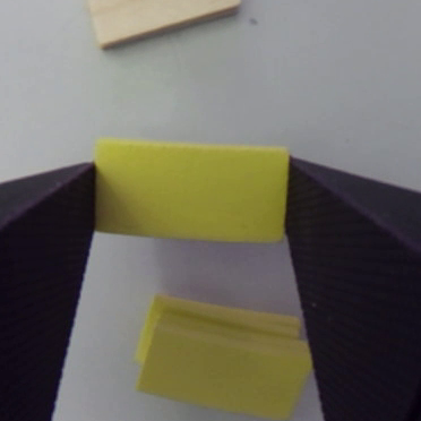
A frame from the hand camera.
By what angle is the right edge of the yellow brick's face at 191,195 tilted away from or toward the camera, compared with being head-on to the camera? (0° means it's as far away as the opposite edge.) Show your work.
Normal (right, down, forward): [-0.01, 0.23, -0.97]
Result: 3° toward

